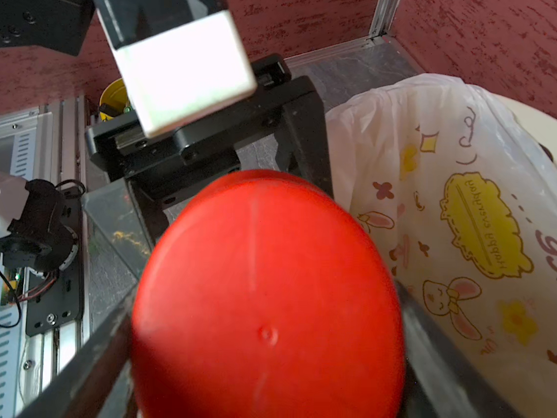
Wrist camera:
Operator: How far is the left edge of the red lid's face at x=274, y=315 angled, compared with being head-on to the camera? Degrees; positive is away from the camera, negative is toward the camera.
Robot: -3
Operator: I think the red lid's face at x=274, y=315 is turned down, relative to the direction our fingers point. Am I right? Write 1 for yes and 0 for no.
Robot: 0
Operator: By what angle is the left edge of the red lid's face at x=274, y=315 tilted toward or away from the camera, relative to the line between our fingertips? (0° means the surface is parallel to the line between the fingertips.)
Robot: toward by 1°
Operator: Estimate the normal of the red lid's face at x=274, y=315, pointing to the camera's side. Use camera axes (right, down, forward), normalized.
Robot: [0.06, 0.02, -1.00]
